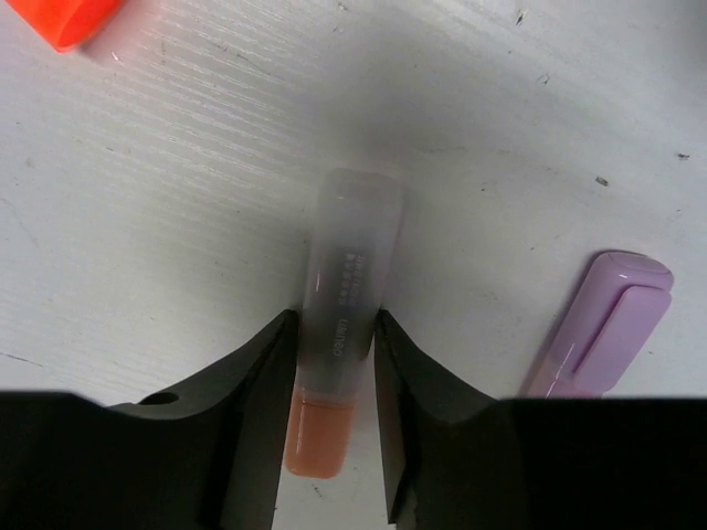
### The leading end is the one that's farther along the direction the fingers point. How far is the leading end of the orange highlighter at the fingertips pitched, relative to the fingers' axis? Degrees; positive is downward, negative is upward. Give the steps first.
Ends: upper (366,172); lower (309,476)
Axis, lower to upper (right, down, forward): [0.18, -0.91, -0.37]
Fingers: [0.01, -0.77, 0.64]
Result: -62

